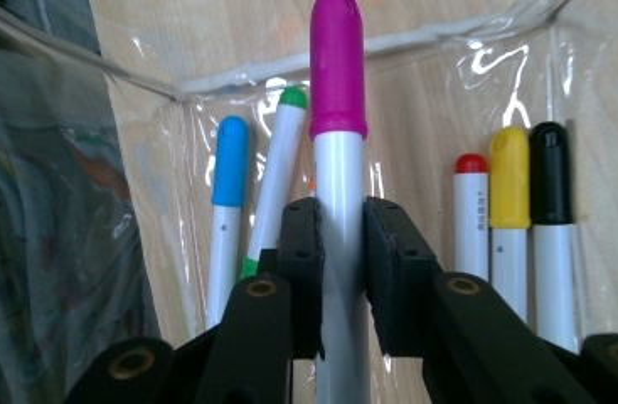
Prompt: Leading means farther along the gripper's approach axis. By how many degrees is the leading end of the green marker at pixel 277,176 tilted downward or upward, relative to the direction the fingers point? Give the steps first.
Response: Ends: upper 295,87; lower 259,262
Axis, lower to upper (right, down, forward): (0.21, -0.98, -0.05)
Fingers: (0.00, -0.31, 0.95)
Result: Upward by 75°.

